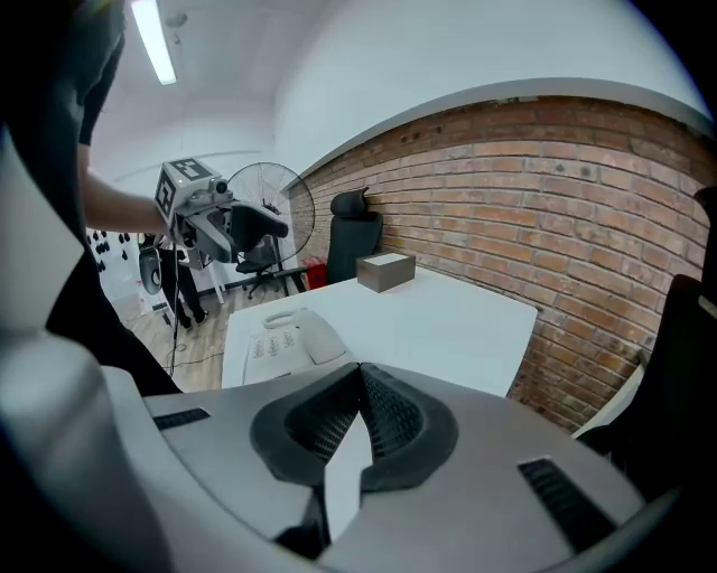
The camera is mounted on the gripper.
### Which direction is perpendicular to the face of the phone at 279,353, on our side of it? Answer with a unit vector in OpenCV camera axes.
[-0.17, -0.96, -0.23]

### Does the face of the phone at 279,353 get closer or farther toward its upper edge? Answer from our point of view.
Farther

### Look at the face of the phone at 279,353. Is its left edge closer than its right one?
No

